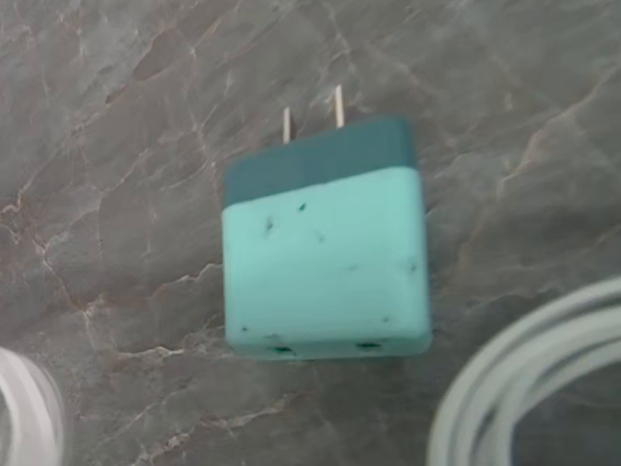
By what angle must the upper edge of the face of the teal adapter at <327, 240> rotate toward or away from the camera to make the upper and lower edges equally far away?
turn it toward the camera by 19°
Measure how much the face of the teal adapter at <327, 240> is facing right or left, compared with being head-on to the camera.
left by 11°
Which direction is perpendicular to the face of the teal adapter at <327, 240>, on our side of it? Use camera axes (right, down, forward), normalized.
(-0.21, -0.32, -0.92)
